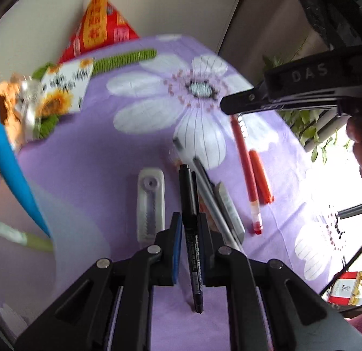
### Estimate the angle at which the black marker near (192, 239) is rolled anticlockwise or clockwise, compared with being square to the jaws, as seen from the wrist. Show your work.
Ends: upper (185, 164); lower (199, 313)
Axis, lower to upper (right, down, forward): x=-0.08, y=-0.99, z=0.09
Fingers: x=0.05, y=-0.26, z=0.96
Result: anticlockwise by 6 deg

